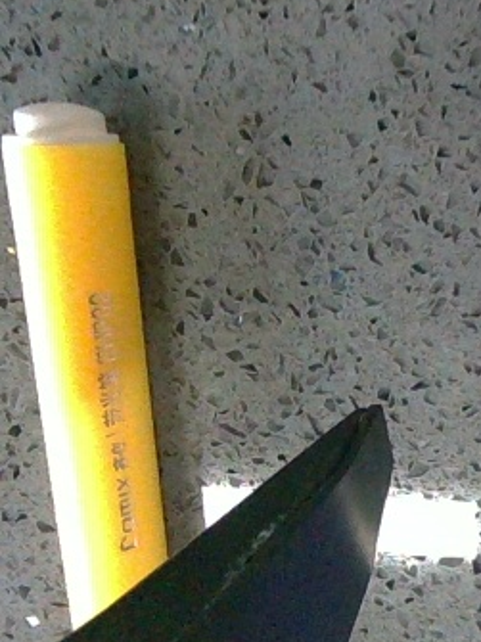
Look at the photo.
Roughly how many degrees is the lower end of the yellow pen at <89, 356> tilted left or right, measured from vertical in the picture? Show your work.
Ends: lower <118, 613>; upper <61, 104>
Result: right by 6 degrees
